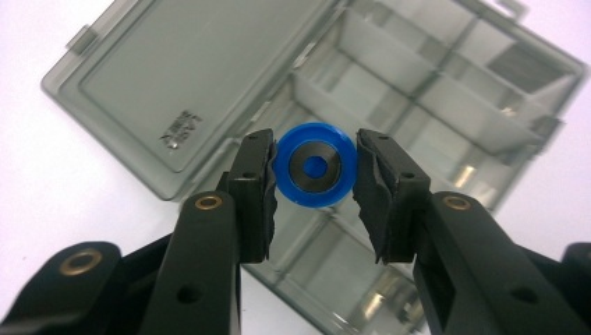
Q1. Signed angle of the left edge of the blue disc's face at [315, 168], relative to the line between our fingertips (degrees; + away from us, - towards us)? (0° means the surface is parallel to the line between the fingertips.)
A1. -1

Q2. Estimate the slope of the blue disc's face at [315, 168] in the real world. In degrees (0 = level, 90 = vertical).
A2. 13 deg

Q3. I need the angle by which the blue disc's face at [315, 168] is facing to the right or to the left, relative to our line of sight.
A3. right by 5 deg

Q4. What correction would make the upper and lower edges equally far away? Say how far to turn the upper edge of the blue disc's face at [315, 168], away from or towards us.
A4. turn it away from us by 4 deg

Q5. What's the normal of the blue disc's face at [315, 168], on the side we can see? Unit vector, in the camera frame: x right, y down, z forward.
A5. (0.02, 0.07, -1.00)

